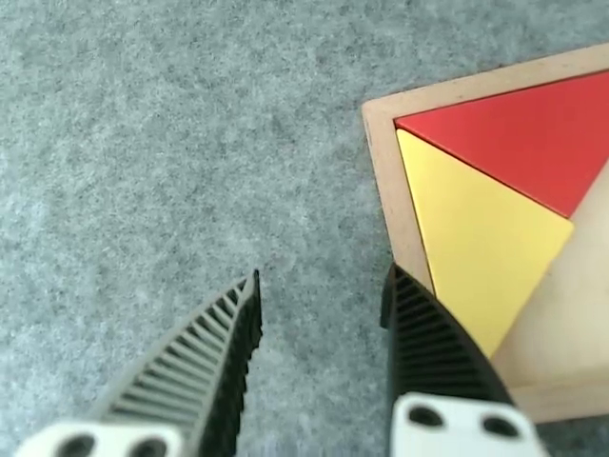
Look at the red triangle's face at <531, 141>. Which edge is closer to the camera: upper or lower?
the lower edge
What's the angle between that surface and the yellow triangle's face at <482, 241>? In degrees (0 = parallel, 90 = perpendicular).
1 degree
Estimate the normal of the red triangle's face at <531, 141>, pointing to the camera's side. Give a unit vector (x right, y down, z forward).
[-0.21, -0.23, -0.95]
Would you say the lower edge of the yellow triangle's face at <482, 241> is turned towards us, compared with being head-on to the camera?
yes
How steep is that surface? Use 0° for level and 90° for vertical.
2 degrees
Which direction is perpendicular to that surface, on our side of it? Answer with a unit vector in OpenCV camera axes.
[-0.22, -0.21, -0.95]
